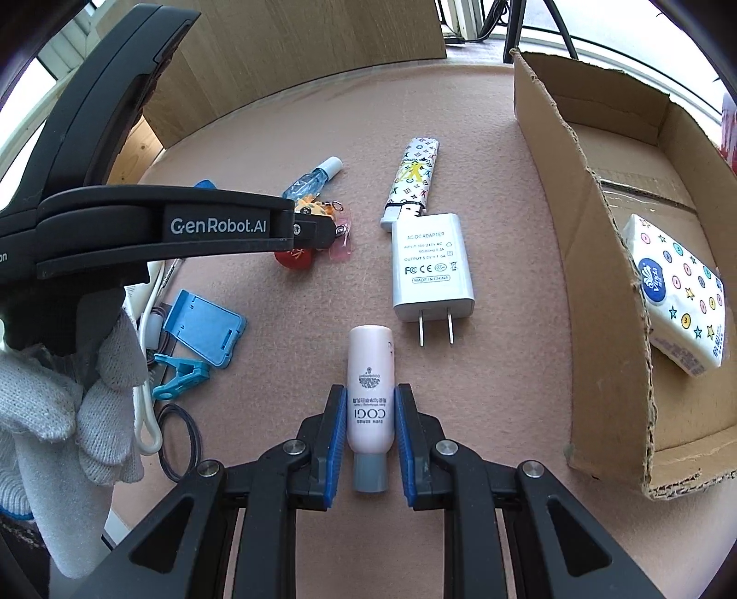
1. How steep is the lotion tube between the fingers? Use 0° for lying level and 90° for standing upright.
3 degrees
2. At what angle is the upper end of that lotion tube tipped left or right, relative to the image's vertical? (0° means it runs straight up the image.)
1 degree left
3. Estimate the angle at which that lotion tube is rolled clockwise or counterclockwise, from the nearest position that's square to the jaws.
1 degree counterclockwise
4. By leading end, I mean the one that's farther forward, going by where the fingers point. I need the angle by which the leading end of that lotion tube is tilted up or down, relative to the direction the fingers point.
58 degrees up
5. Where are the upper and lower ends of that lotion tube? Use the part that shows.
(370, 325) and (372, 492)
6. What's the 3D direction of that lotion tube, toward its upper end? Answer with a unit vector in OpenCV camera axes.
x=-0.01, y=-0.93, z=0.36
